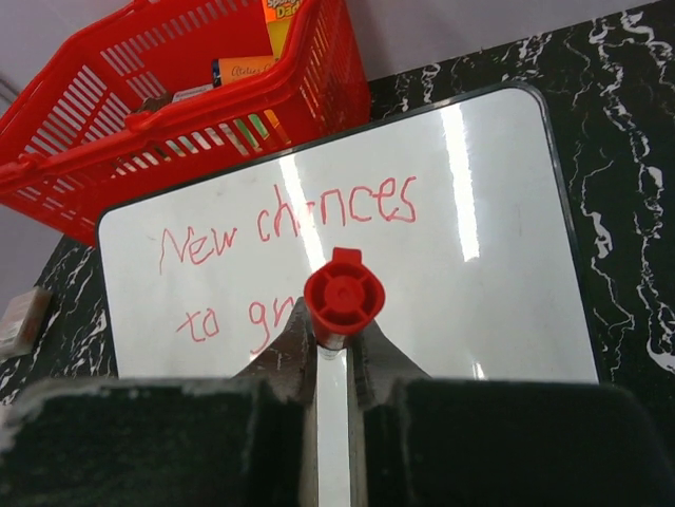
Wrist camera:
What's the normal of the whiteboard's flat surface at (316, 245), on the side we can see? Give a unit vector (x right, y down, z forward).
x=-0.36, y=0.03, z=-0.93
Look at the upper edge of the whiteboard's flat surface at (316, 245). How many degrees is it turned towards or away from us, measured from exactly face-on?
1 deg towards us
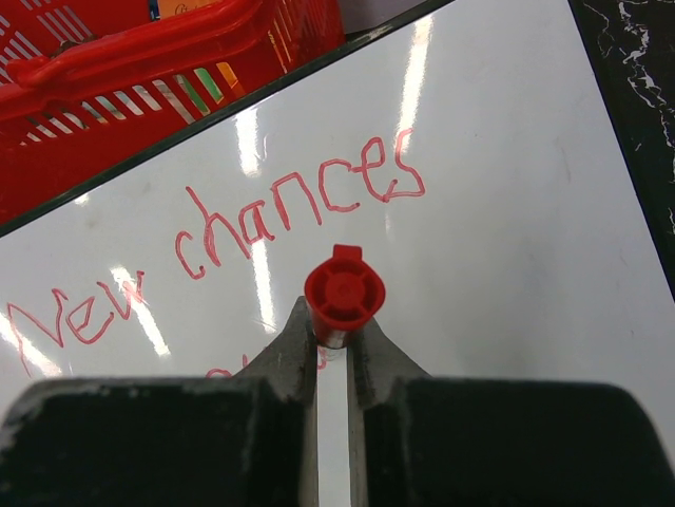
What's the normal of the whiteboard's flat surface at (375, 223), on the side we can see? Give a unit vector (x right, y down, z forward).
x=-0.06, y=0.13, z=-0.99
